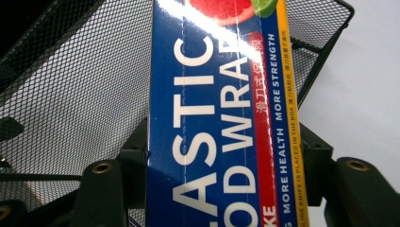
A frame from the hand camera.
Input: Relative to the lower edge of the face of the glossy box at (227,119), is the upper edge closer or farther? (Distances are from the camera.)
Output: farther
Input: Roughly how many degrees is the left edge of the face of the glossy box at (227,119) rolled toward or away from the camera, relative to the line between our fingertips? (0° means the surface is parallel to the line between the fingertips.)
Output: away from the camera by 5 deg
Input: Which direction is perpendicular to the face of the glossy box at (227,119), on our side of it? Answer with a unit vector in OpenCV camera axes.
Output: [-0.07, -0.20, -0.98]
